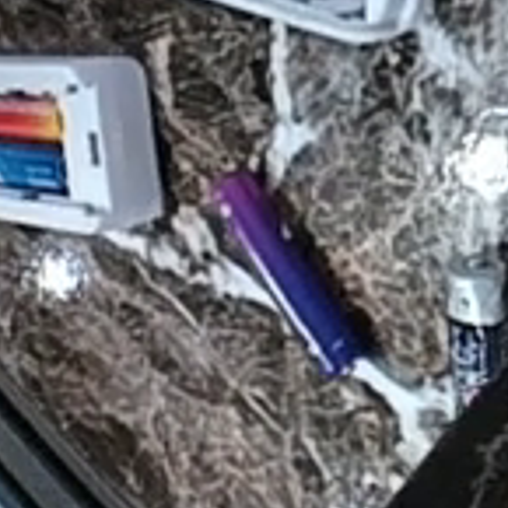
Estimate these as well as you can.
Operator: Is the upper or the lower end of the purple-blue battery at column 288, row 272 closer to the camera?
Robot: The lower end
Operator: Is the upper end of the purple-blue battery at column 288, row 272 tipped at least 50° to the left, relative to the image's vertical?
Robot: No
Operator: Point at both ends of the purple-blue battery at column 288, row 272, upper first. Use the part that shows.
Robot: column 226, row 176 and column 353, row 365
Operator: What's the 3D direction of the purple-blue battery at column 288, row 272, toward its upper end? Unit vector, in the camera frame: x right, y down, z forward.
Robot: x=-0.53, y=-0.83, z=0.19
